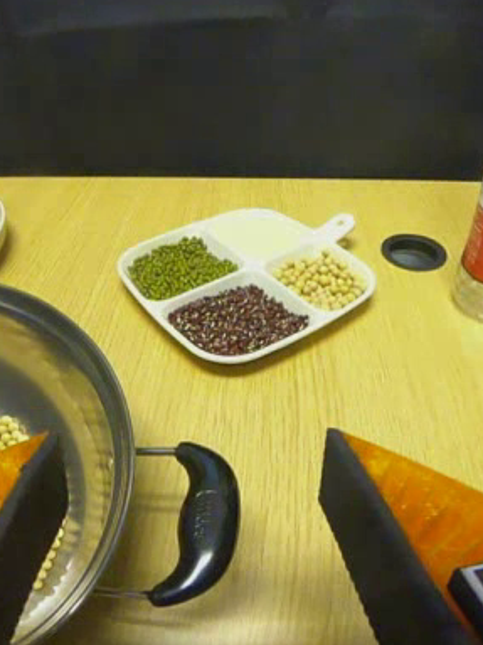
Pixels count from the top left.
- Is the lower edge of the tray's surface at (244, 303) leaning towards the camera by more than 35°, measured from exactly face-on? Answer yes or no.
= Yes
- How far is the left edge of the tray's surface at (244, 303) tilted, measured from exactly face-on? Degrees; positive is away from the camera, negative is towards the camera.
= 1
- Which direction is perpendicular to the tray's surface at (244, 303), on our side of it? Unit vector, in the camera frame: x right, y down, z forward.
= x=-0.01, y=-0.71, z=-0.70
